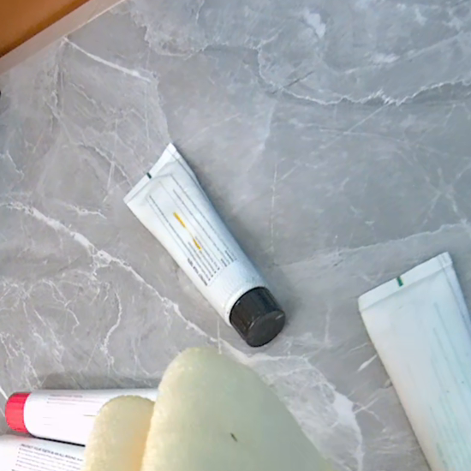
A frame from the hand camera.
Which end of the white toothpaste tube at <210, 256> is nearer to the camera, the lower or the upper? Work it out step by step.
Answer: Ends: upper <145, 167>; lower <271, 339>
Axis, lower to upper (right, down, forward): (-0.47, -0.53, 0.71)
Result: lower
